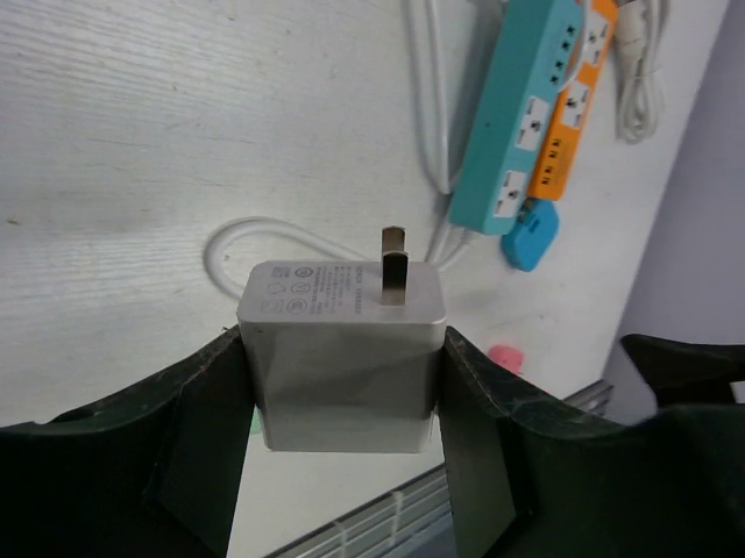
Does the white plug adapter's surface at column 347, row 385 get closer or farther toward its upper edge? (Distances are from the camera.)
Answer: Closer.
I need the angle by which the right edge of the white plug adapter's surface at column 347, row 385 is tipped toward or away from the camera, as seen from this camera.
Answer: 3° toward.
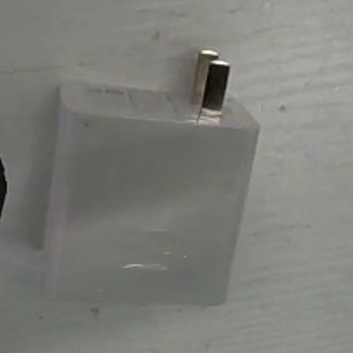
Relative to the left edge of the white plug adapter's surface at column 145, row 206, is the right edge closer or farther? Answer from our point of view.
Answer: Farther.
